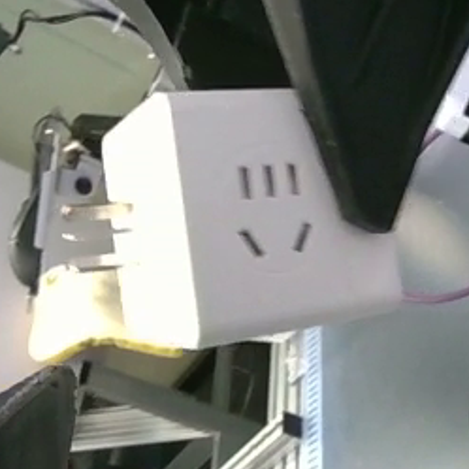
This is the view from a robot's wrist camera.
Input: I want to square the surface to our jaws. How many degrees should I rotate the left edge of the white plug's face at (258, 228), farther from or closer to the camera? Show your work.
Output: Normal (right, down, forward): [0.37, -0.07, -0.93]
Line between the fingertips: [1.00, -0.01, -0.07]
Result: Turn it farther from the camera by 26 degrees
